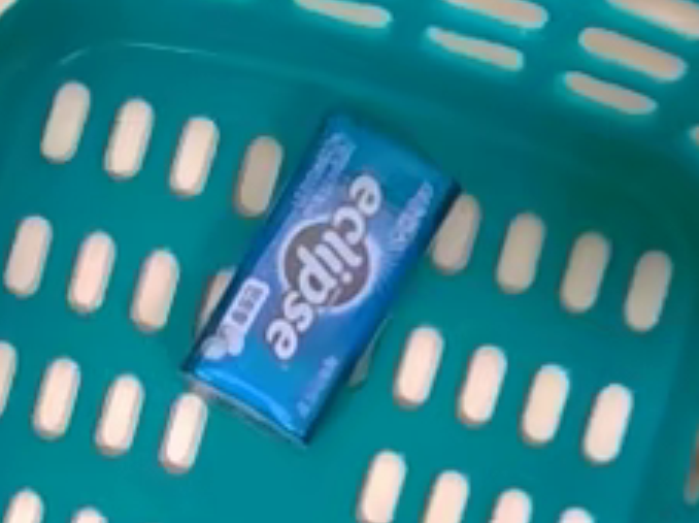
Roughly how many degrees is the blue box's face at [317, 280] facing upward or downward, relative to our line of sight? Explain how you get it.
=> Normal (right, down, forward): (0.12, -0.28, -0.95)
Result: upward by 15°
